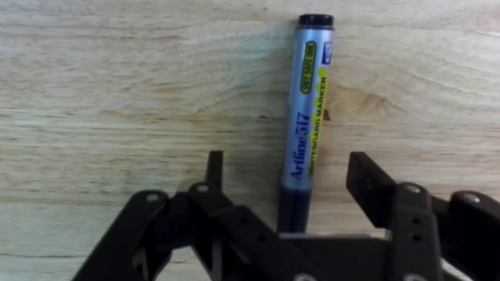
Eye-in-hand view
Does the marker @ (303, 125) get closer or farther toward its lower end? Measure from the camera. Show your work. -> Ends: lower (290, 234); upper (317, 14)
Axis, upper to lower (right, down, forward): x=-0.08, y=0.96, z=0.28
Result: farther
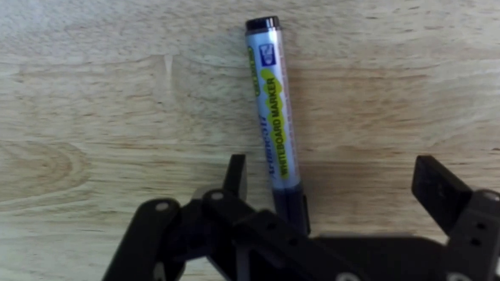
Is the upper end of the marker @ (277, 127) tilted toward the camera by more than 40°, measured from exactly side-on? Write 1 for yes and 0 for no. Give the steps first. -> Ends: upper (259, 17); lower (295, 235)
Axis, lower to upper (right, down, forward): x=-0.18, y=-0.93, z=-0.32
Result: 0
